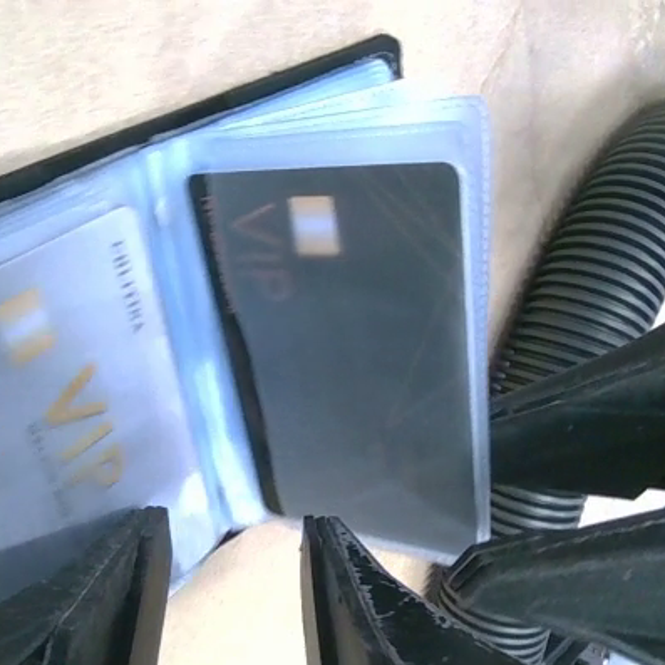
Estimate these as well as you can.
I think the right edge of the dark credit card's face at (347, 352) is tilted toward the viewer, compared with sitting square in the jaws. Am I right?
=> Yes.
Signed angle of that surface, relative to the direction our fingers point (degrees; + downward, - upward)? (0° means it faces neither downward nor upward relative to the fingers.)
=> -10
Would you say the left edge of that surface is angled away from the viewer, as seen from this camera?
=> Yes.
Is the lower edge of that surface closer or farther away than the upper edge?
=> Farther away.
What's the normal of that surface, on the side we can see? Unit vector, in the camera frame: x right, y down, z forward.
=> (-0.43, 0.46, -0.78)
